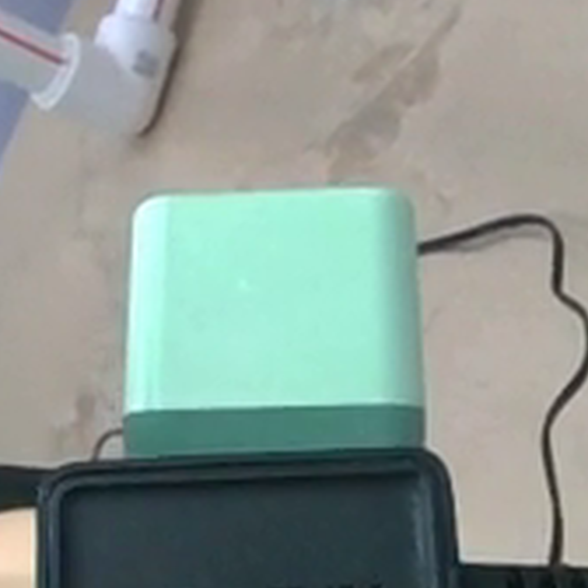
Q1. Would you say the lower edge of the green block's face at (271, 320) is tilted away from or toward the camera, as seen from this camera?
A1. toward

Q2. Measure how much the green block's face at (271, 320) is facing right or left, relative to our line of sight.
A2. 0°

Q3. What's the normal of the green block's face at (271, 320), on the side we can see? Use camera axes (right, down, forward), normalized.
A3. x=0.01, y=-0.36, z=-0.93

